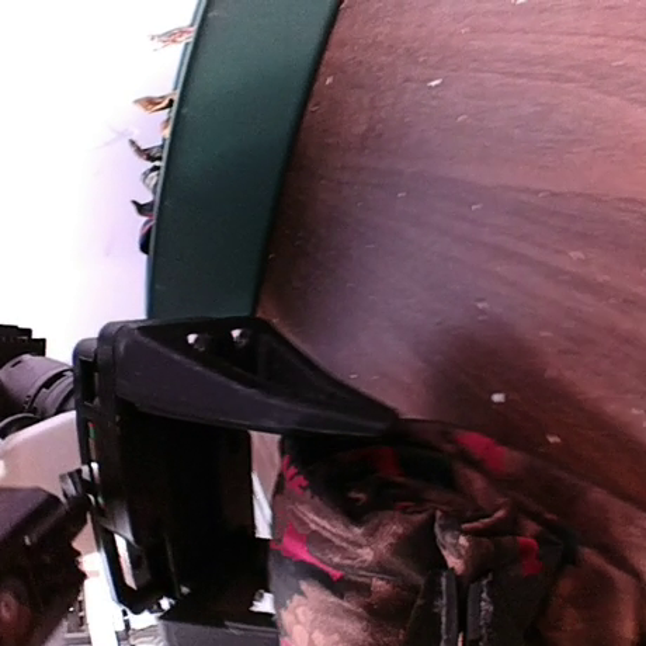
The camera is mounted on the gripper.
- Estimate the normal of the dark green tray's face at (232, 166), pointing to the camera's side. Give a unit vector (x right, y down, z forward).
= [0.41, 0.52, -0.75]
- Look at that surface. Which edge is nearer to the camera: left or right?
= left
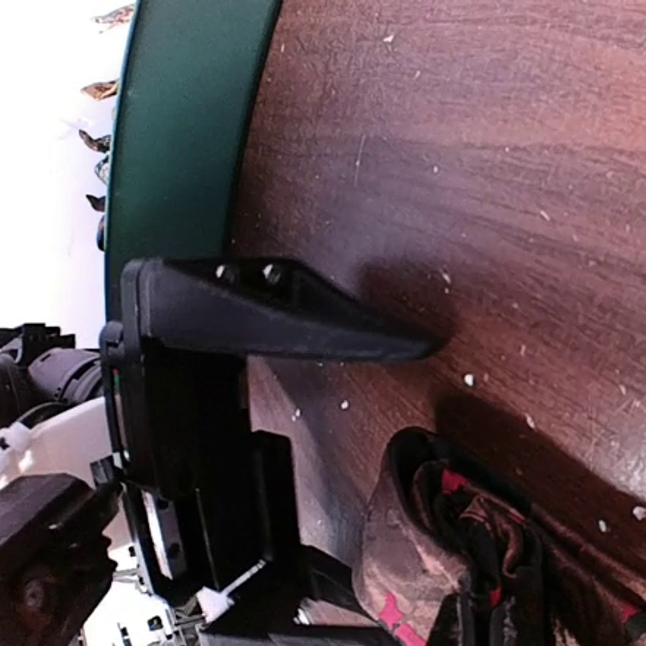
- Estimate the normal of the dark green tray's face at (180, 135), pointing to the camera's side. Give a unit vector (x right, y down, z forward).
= [0.47, 0.53, -0.70]
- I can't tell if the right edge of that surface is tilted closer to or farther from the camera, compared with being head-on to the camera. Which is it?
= farther
